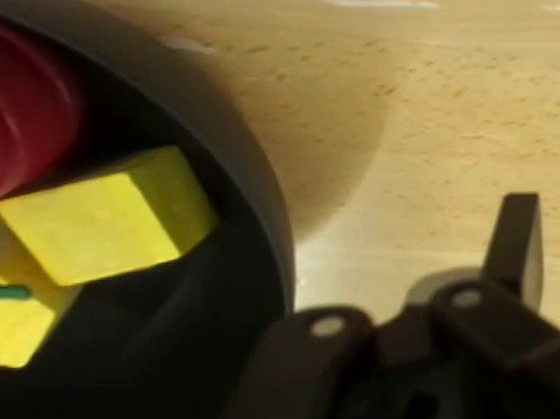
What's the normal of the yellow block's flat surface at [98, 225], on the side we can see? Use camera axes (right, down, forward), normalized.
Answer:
[-0.17, 0.48, -0.86]
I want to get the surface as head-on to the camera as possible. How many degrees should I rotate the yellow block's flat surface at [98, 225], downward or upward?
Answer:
turn it 32° upward
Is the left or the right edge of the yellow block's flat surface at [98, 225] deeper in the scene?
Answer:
the left edge
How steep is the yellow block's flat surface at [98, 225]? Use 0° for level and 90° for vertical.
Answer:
5°
